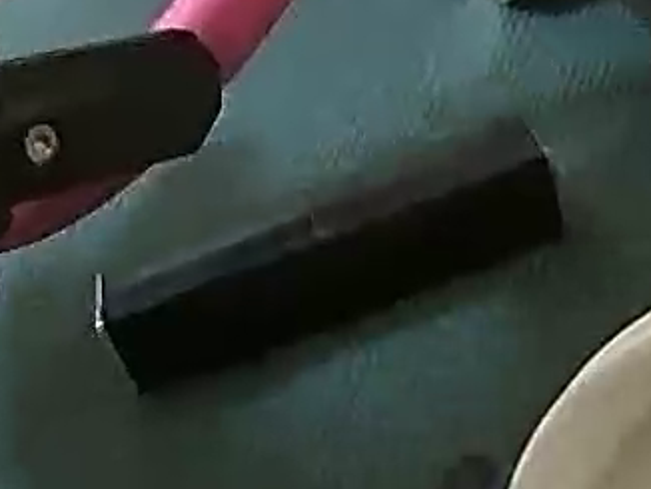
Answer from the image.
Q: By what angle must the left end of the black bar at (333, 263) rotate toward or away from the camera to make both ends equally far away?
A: turn it 4 degrees toward the camera
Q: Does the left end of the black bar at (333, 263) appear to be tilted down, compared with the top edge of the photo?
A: yes
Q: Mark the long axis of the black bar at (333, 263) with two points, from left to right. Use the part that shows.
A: (112, 361) and (557, 167)
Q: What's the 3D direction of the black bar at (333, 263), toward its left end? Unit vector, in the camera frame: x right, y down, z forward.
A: x=-0.92, y=0.39, z=0.06
